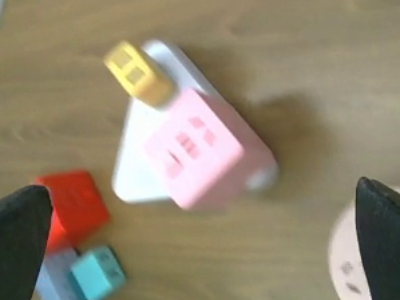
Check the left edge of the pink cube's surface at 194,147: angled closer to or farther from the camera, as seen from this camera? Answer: Farther from the camera
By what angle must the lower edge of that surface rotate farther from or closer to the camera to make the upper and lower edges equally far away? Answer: Turn it farther from the camera by 7 deg
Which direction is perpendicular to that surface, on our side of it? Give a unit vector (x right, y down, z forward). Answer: [-0.46, -0.11, -0.88]
